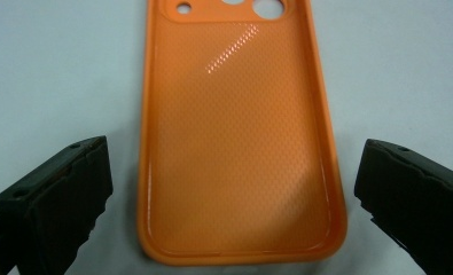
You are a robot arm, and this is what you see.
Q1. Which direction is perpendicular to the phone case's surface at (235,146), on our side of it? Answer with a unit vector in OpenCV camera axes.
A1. [0.08, -0.29, -0.95]

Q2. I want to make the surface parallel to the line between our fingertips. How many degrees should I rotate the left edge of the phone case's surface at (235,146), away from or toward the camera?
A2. turn it away from the camera by 1 degree

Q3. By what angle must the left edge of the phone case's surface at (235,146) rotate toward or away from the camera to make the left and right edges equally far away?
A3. turn it away from the camera by 7 degrees

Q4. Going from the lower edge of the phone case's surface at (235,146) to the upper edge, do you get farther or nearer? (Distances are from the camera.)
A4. farther

